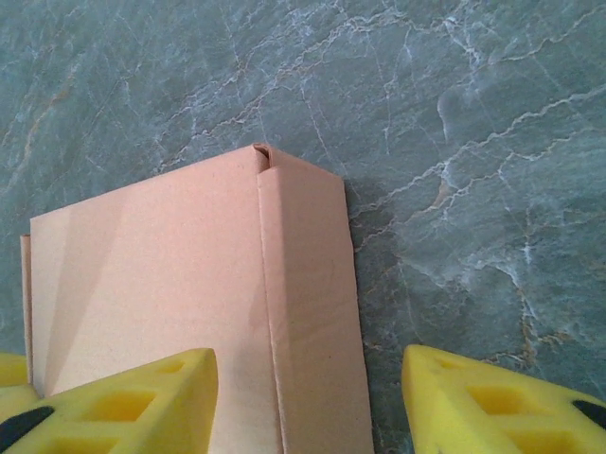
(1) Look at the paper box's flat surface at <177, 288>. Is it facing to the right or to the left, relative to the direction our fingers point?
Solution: To the left.
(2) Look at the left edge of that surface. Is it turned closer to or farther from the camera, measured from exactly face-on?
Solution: Farther from the camera.
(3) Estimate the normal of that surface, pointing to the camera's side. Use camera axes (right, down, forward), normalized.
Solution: [-0.54, -0.03, -0.84]
